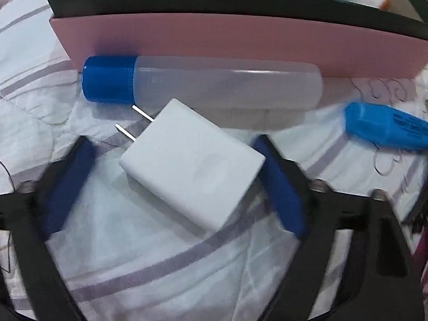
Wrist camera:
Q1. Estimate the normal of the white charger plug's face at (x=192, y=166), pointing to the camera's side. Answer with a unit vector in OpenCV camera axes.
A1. [0.13, -0.21, -0.97]

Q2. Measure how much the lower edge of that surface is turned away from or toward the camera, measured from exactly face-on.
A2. toward by 11 deg

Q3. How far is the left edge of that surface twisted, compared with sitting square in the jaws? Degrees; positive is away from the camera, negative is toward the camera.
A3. 3

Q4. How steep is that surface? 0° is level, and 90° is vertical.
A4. 2 deg

